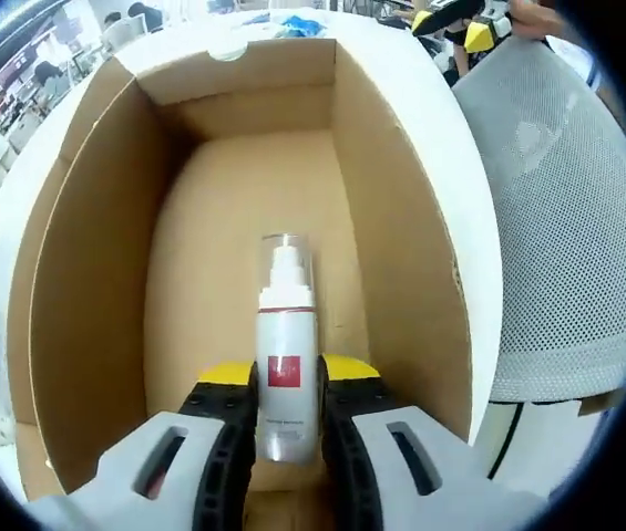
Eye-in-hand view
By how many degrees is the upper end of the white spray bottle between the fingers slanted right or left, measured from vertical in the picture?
1 degree left
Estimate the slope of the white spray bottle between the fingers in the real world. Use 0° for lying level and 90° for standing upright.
8 degrees
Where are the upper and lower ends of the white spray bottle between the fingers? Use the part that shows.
(285,234) and (287,463)
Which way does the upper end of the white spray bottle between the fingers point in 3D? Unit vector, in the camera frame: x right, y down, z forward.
(-0.07, -0.90, 0.43)
